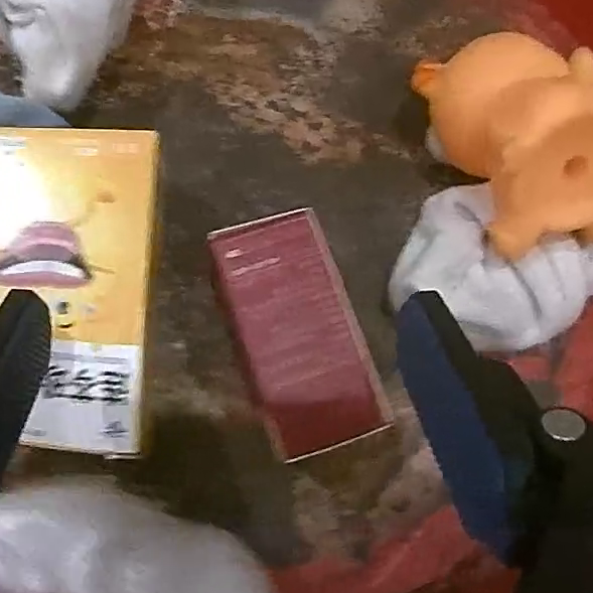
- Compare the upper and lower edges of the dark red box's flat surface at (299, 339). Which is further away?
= The upper edge
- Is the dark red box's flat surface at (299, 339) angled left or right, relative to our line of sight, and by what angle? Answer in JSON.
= {"direction": "right", "degrees": 4}
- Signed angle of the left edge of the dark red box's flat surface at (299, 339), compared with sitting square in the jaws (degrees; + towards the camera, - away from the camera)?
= -3
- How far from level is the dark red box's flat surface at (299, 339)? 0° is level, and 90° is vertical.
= 1 deg
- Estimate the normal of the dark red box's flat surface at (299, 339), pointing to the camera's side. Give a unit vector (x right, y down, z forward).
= [0.07, -0.25, -0.97]
